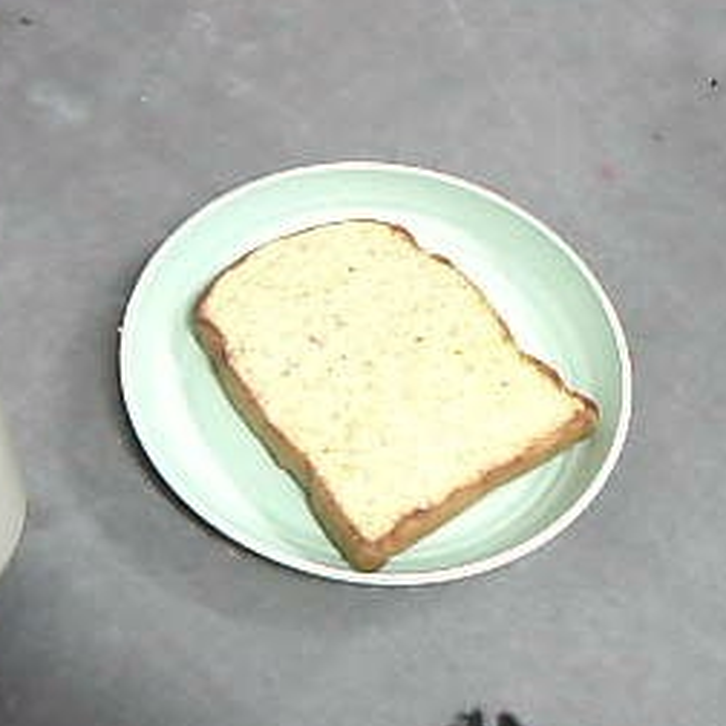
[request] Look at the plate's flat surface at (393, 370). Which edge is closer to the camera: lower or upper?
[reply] the lower edge
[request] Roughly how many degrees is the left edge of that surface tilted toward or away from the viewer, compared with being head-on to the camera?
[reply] toward the viewer by 7°
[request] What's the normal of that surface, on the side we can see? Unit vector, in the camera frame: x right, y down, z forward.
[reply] (0.08, -0.59, -0.80)
